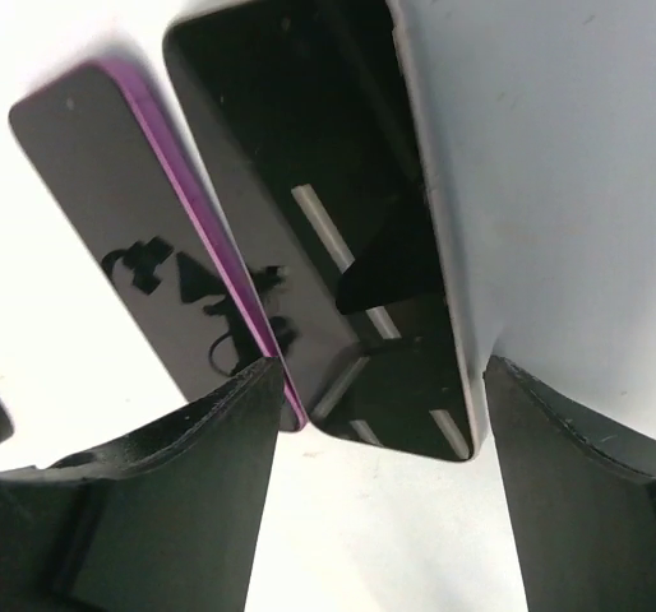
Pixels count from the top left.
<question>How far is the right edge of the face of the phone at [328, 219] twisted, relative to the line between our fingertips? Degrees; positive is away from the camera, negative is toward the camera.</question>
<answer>-22</answer>
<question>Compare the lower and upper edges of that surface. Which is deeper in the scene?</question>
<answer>lower</answer>
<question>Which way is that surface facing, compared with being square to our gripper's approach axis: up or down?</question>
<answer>up</answer>
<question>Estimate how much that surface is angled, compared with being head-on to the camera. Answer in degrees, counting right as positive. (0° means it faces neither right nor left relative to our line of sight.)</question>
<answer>-30</answer>
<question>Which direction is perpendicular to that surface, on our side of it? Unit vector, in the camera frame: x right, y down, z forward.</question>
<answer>(-0.46, 0.52, -0.72)</answer>
